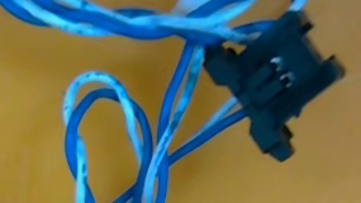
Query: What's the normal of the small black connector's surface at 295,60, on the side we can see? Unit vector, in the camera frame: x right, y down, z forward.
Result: x=-0.25, y=0.02, z=-0.97
